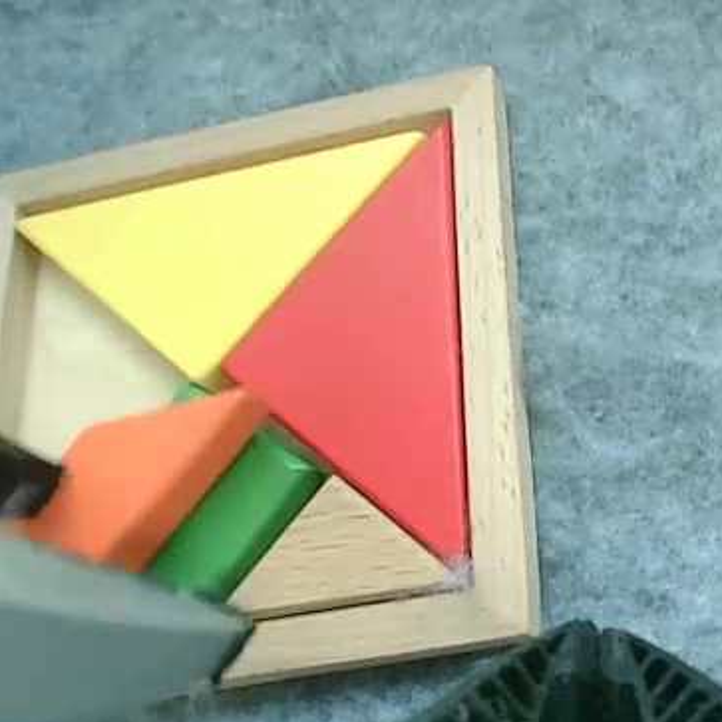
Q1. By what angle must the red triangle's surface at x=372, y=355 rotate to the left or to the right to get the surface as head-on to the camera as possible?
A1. turn it 28° right

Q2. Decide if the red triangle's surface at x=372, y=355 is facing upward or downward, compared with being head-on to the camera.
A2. up

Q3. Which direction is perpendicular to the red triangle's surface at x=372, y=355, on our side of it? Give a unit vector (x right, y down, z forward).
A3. (-0.44, -0.41, -0.80)

